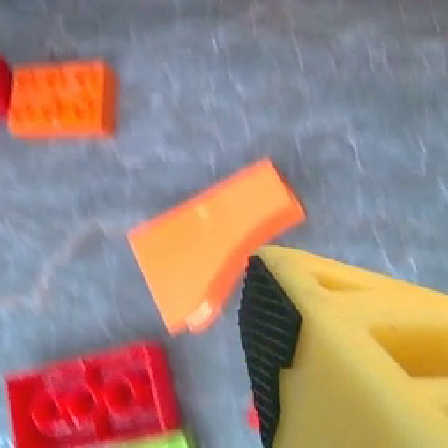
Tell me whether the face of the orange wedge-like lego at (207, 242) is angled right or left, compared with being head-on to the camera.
left

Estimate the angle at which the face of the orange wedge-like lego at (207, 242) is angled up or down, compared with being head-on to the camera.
up by 6 degrees

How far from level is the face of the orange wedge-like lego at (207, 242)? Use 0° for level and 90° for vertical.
1 degree

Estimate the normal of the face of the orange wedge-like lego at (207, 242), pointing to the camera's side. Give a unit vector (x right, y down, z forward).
(-0.24, -0.12, -0.96)

